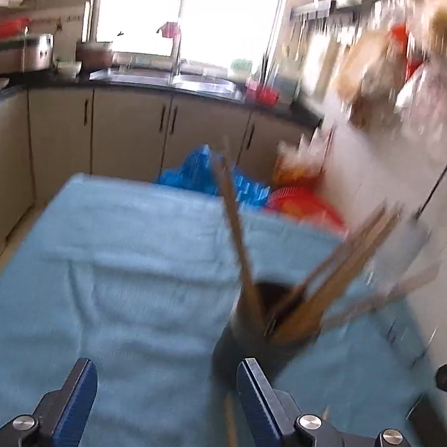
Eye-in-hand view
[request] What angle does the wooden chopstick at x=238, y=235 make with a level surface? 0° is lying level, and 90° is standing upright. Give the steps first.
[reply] Ends: upper x=213, y=140; lower x=257, y=331
Axis, lower to upper (right, down, forward): x=-0.23, y=-0.92, z=-0.32
Up: x=0.28, y=-0.80, z=-0.53
Result: 58 deg.
